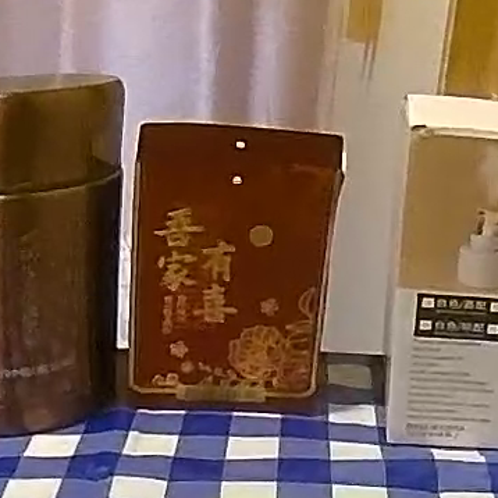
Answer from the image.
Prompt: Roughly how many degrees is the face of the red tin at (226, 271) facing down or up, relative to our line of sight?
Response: 16° down

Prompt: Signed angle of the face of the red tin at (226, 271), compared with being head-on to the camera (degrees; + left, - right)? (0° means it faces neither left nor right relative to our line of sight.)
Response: 3

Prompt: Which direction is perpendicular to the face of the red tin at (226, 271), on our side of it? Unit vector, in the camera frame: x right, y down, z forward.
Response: (-0.04, 0.25, -0.97)

